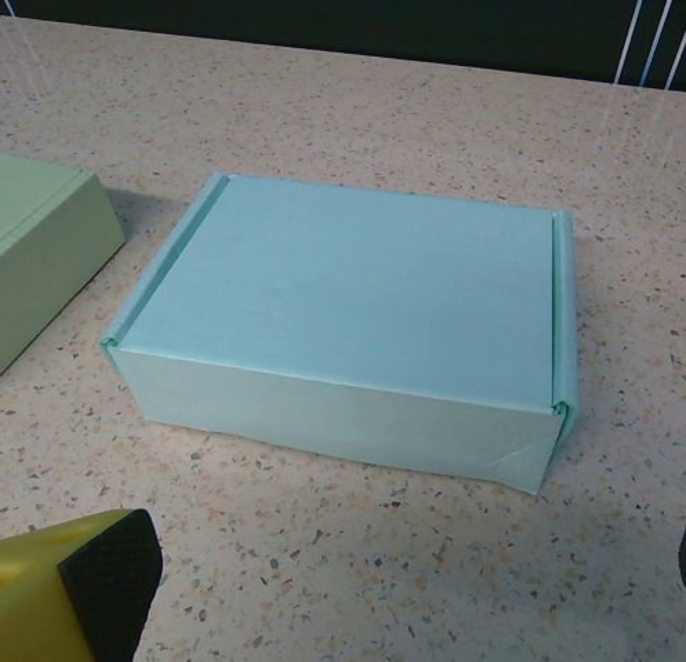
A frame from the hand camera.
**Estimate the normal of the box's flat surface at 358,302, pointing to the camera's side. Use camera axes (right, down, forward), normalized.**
(-0.09, -0.65, -0.76)

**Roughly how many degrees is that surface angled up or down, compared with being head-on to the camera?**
up by 43°

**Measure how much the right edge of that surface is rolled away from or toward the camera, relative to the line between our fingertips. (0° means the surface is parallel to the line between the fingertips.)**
away from the camera by 1°

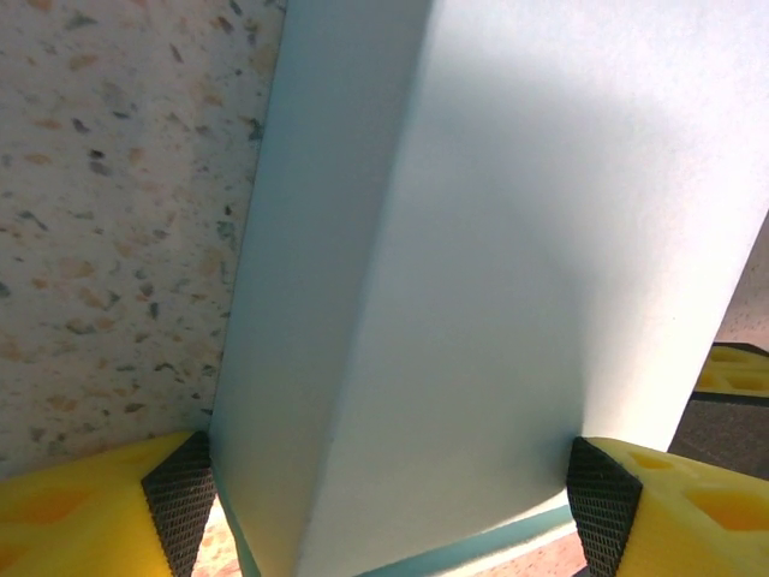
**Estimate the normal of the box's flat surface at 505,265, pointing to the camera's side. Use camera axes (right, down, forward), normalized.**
(0.48, 0.32, -0.82)

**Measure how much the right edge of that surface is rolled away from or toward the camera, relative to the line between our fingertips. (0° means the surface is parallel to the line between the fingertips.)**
away from the camera by 30°

